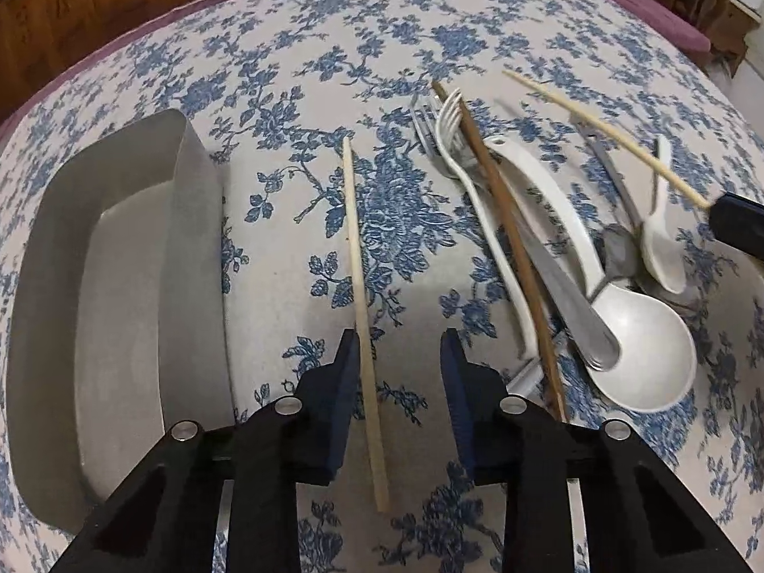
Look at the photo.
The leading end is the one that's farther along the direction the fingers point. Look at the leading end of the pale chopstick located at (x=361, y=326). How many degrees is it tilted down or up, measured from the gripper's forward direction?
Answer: Up by 48°
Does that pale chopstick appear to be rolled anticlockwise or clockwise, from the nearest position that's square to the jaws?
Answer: Anticlockwise
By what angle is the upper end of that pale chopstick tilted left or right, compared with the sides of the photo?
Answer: Left by 6°
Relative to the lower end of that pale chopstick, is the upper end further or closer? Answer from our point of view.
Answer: Further
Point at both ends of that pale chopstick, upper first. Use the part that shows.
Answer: (x=347, y=136) and (x=385, y=512)
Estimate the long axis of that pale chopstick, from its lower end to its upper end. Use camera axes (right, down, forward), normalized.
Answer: [-0.11, -0.92, 0.37]
